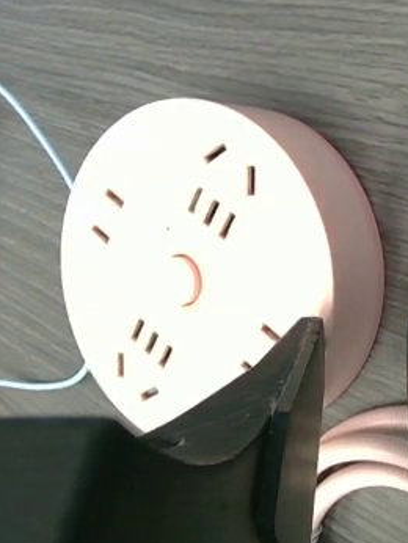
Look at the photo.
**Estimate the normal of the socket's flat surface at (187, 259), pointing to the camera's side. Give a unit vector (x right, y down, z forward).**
x=-0.71, y=0.08, z=-0.70

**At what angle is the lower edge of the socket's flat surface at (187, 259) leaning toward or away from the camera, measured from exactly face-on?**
5° away from the camera

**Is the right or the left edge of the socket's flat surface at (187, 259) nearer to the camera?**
the right edge

